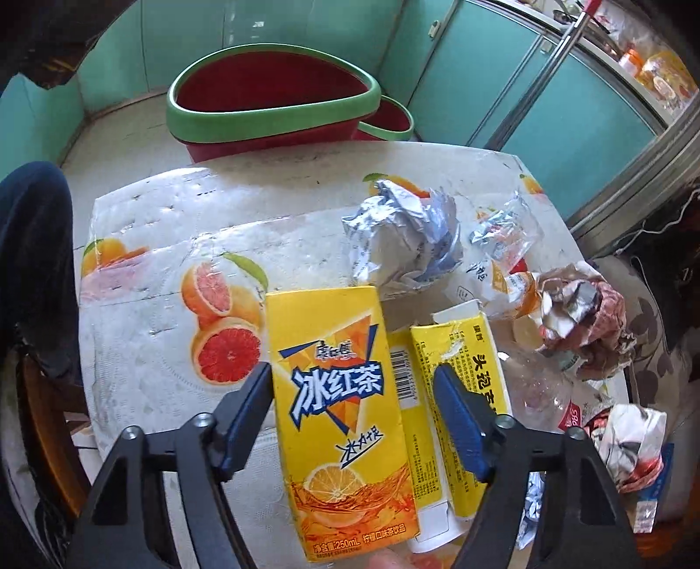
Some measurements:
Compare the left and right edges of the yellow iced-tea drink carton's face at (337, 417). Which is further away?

Right

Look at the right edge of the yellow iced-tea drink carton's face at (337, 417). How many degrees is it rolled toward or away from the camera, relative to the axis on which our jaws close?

Away by 11°

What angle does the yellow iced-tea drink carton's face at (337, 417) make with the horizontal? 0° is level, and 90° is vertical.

2°

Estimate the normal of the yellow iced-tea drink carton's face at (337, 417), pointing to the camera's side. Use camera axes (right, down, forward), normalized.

(0.19, -0.42, -0.89)

